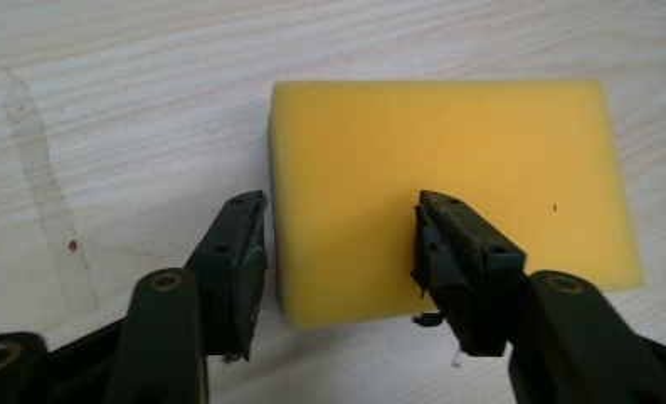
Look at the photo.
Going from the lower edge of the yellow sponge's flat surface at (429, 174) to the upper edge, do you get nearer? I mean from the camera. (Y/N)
N

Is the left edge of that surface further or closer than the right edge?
Closer.

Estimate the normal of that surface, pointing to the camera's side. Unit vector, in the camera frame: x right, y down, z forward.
x=0.16, y=-0.16, z=-0.97

